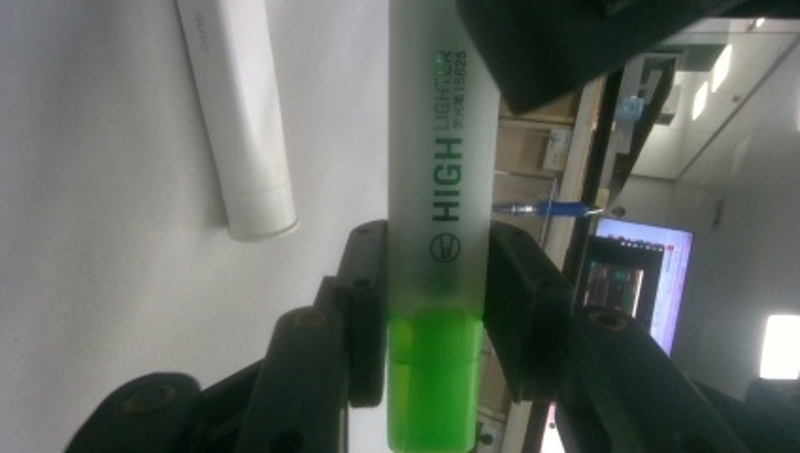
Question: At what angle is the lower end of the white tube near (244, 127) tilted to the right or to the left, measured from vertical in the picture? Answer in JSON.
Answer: {"direction": "right", "degrees": 10}

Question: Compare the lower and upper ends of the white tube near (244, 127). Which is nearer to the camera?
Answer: the upper end

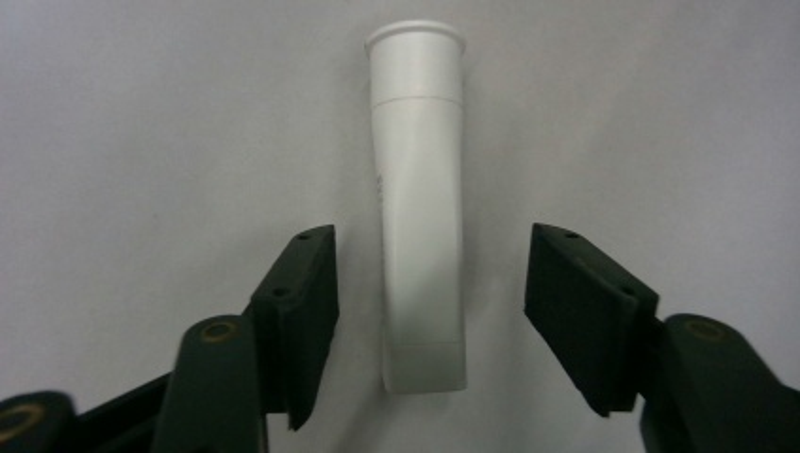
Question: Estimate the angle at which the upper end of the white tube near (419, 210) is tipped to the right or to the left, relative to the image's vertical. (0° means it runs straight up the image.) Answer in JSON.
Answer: {"direction": "left", "degrees": 2}

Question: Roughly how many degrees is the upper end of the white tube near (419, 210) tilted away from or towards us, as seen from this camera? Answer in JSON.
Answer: {"direction": "away", "degrees": 5}

